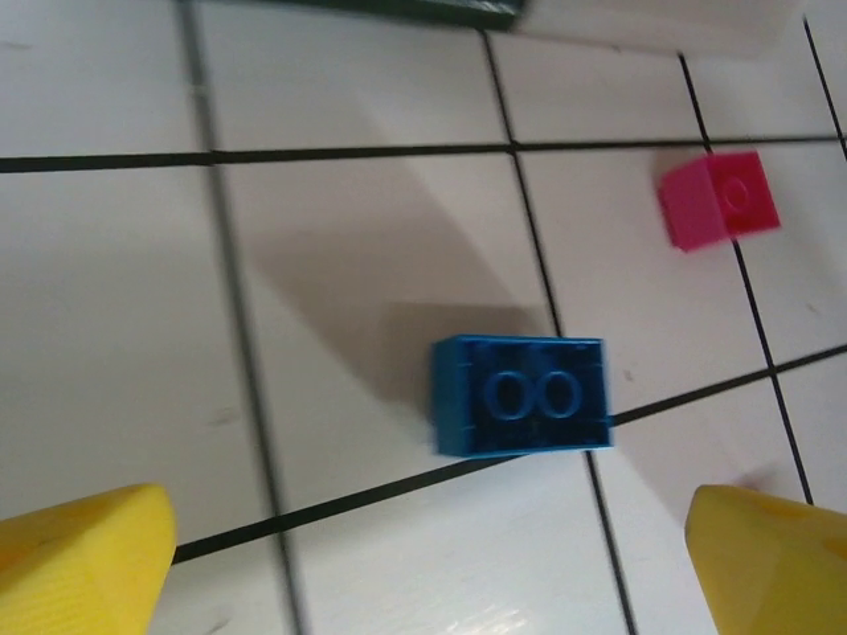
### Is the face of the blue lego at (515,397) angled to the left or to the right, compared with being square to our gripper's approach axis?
Right.

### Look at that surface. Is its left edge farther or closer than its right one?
Closer.

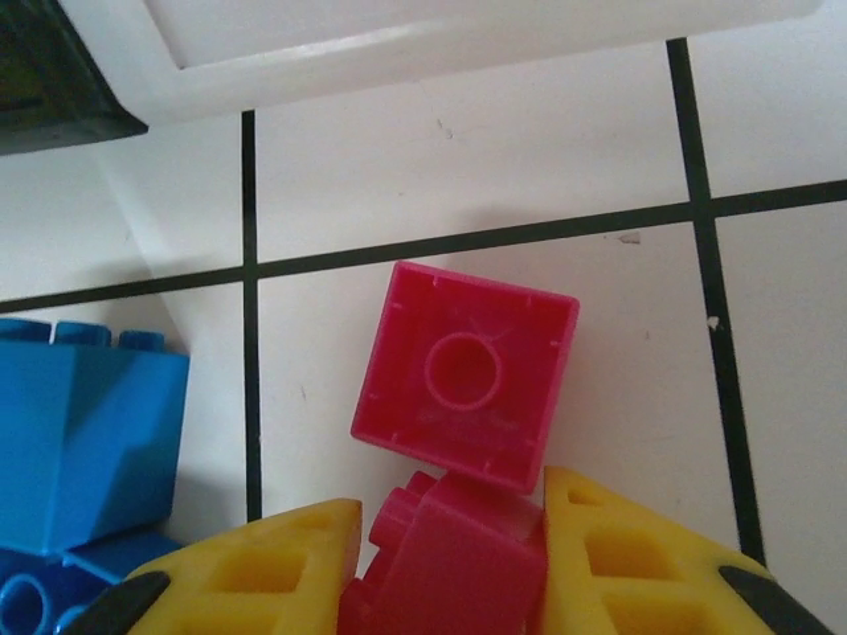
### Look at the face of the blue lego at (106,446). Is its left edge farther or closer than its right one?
Closer.

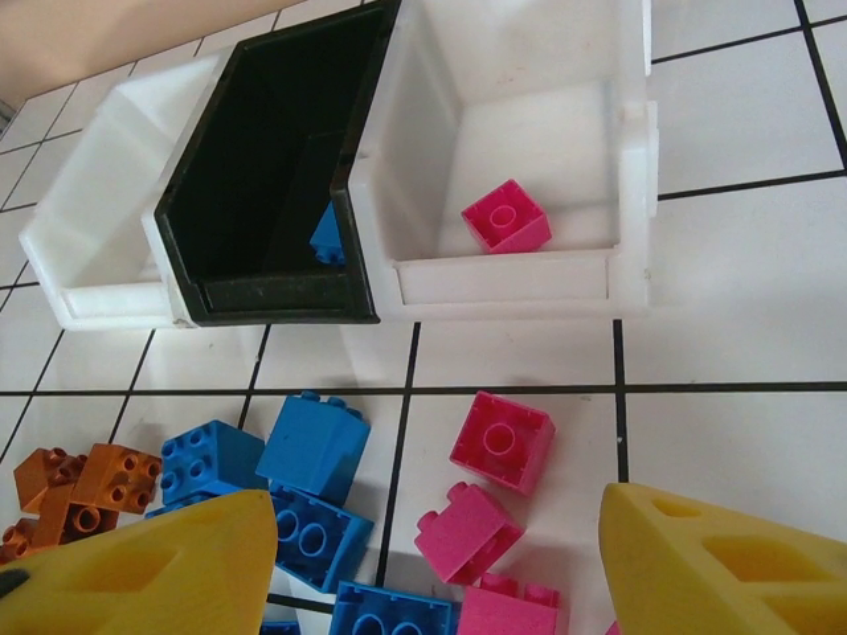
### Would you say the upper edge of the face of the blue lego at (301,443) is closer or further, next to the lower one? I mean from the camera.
Further.

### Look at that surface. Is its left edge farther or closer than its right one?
Farther.

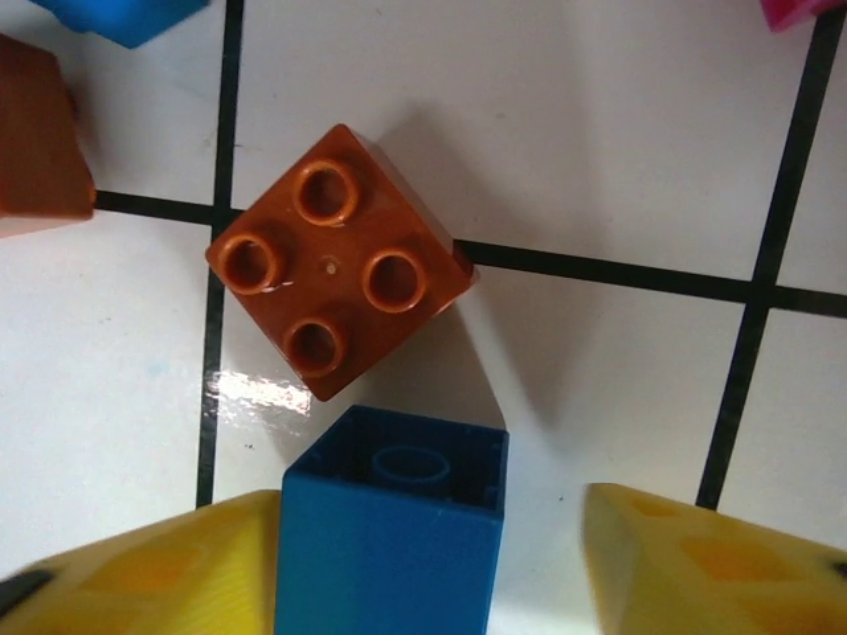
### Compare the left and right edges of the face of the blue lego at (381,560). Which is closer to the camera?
Right.

